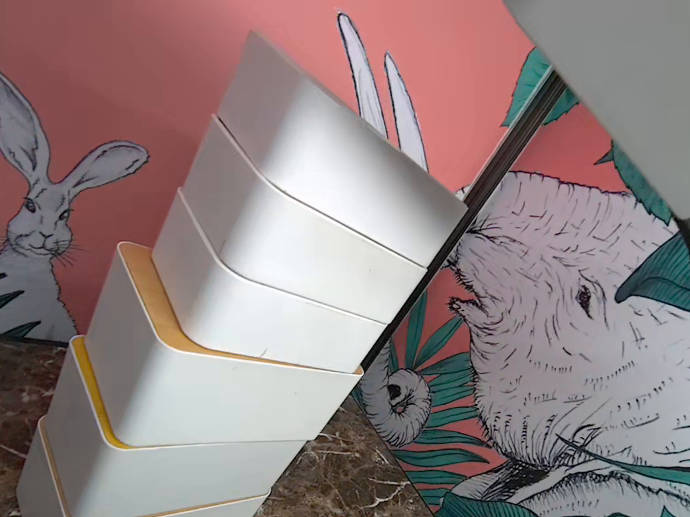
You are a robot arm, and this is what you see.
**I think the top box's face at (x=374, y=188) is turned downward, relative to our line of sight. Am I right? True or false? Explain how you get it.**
Normal (right, down, forward): [0.44, 0.50, -0.75]
Result: True

